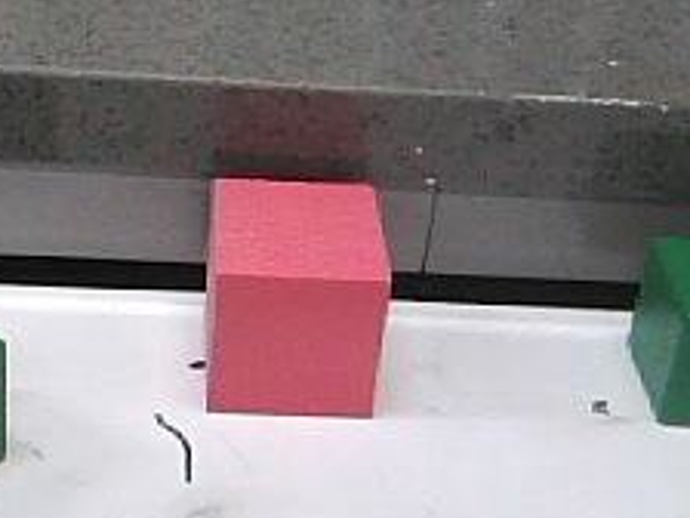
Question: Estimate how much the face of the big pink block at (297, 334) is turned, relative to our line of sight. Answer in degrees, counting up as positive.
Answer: -40

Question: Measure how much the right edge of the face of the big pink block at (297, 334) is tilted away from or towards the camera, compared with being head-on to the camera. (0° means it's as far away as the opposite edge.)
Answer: away from the camera by 3°

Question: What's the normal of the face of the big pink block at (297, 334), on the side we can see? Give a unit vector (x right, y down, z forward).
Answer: x=0.07, y=0.60, z=-0.80

